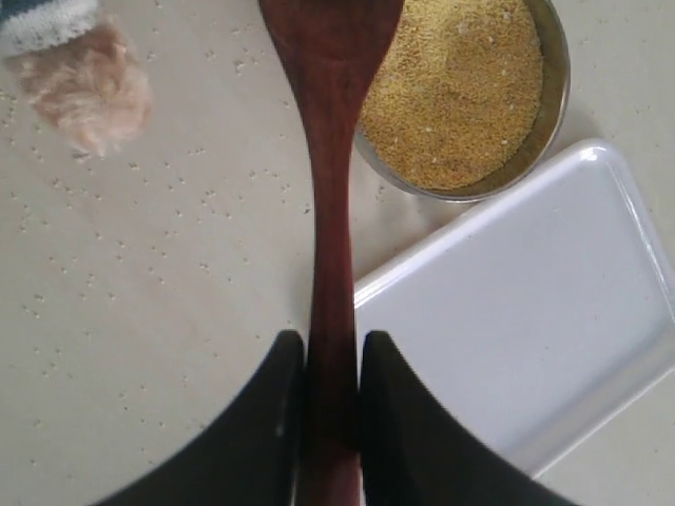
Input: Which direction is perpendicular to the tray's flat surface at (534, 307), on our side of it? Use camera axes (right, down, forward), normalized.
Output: (0.27, 0.11, -0.96)
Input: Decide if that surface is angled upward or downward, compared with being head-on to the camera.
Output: down
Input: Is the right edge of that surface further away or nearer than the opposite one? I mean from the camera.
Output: further away
